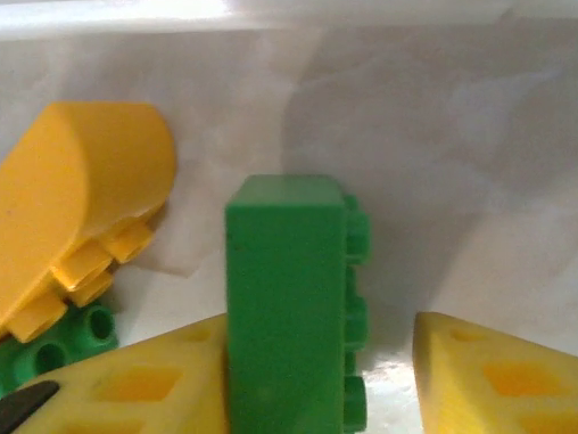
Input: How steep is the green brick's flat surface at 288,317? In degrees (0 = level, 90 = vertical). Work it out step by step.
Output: Normal (right, down, forward): (-0.08, 0.23, -0.97)
Up: (-0.23, 0.24, -0.94)
Result: 9 deg
